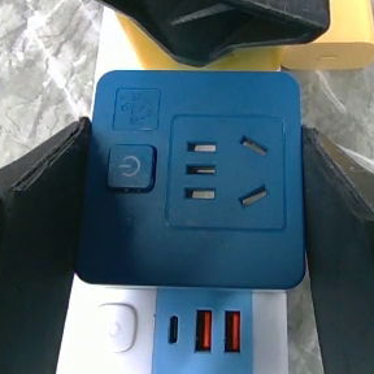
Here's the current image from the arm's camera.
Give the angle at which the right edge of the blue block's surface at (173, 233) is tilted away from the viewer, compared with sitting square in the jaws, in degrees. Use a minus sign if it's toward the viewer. -2
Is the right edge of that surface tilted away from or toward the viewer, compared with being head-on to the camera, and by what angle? 7 deg toward the viewer
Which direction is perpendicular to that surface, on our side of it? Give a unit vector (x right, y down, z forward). (-0.09, -0.16, -0.98)
